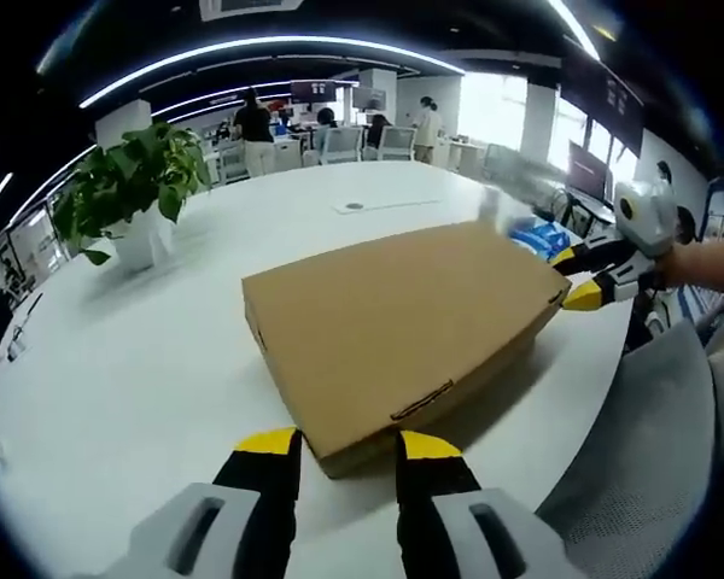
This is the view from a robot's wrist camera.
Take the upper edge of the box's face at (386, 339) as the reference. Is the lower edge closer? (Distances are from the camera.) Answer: Yes
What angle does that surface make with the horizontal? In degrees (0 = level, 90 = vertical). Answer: 0 degrees
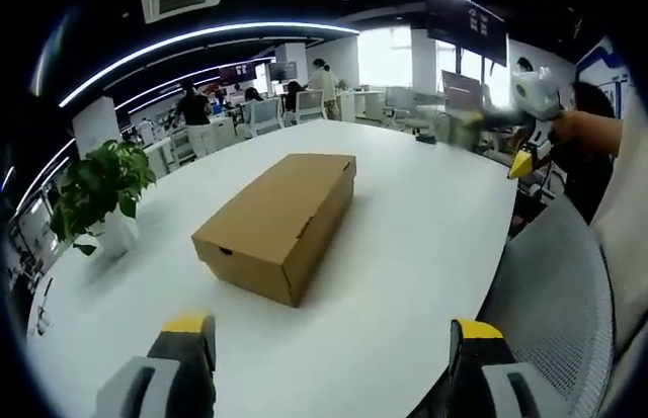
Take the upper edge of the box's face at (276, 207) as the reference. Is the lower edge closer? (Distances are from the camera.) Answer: Yes
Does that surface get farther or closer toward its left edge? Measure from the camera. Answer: Farther
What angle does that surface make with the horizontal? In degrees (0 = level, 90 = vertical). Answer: 1 degree
